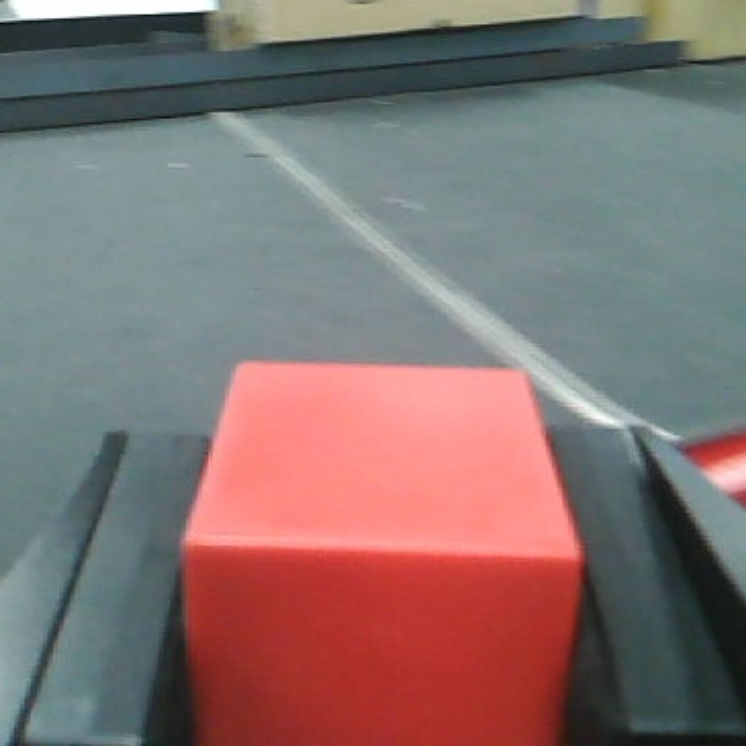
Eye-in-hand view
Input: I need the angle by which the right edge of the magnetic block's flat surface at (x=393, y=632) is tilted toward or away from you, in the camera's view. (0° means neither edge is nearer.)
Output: 0°
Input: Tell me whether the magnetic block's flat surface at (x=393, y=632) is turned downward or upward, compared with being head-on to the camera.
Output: Downward
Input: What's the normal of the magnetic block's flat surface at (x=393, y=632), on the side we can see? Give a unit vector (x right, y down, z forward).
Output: (-0.01, 0.43, -0.90)
